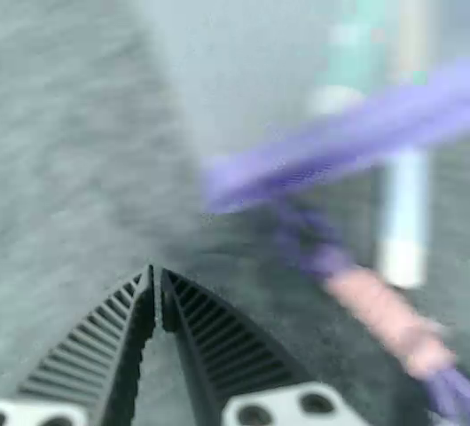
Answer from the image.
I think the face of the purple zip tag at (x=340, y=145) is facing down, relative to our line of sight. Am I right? No.
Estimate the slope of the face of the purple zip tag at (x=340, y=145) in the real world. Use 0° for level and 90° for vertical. 0 degrees.
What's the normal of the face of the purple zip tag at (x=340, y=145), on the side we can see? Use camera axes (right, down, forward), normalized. x=0.04, y=-0.25, z=-0.97
